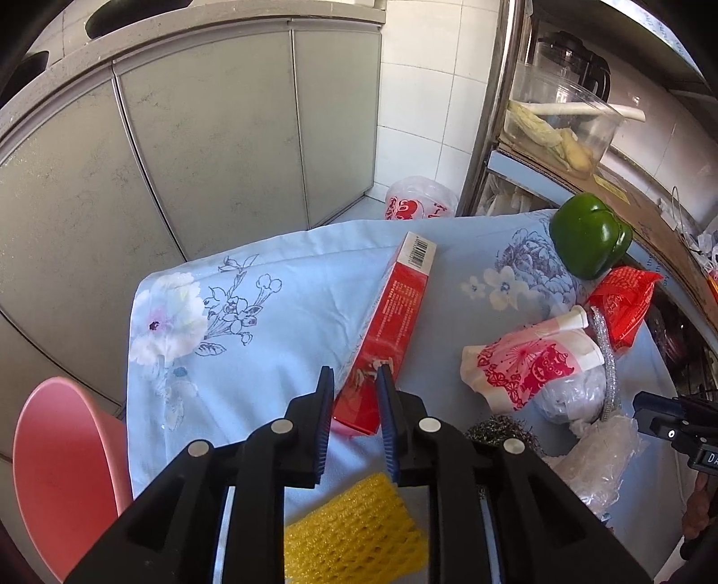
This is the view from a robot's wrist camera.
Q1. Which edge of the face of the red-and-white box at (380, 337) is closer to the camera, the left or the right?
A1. left

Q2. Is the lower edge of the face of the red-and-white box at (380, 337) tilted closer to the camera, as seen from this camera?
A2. yes

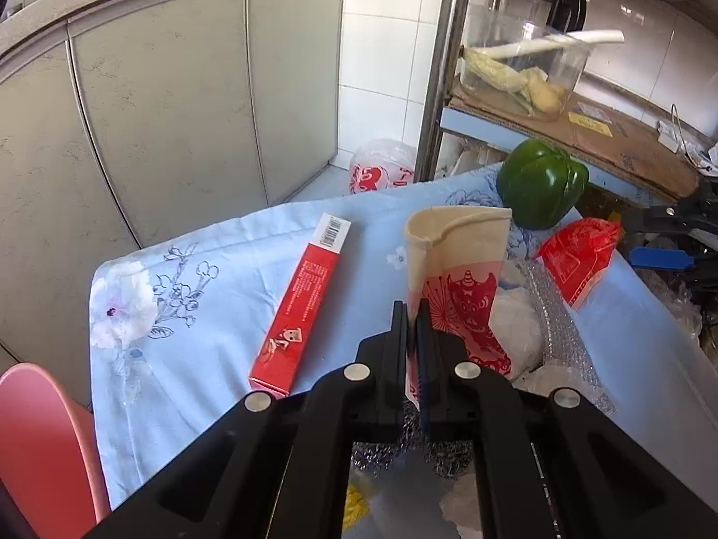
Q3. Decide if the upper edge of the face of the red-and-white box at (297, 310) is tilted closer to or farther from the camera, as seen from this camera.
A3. farther

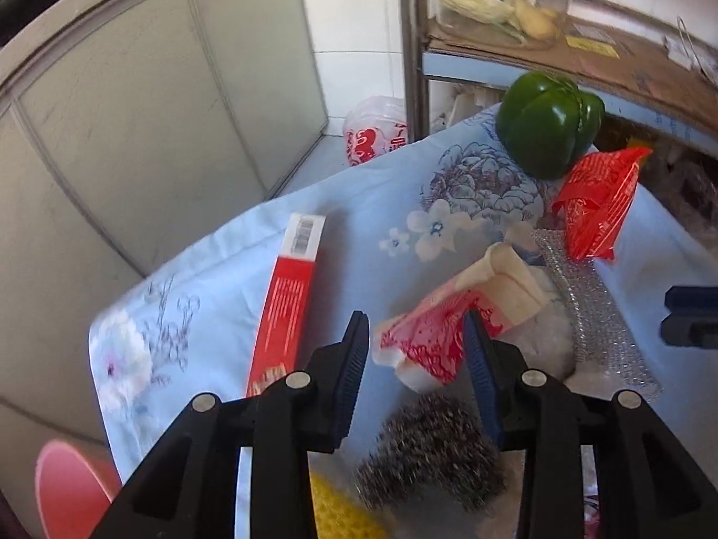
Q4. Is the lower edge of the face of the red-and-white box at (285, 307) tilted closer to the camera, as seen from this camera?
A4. yes

